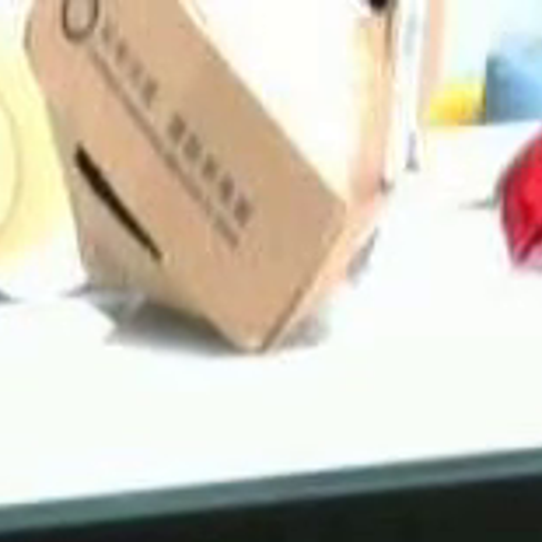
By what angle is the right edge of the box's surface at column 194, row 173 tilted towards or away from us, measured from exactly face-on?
Towards us by 23°.
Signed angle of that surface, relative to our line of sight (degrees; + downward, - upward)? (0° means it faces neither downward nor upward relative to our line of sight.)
0
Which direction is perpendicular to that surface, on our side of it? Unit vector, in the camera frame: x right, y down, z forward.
x=-0.33, y=0.04, z=-0.94
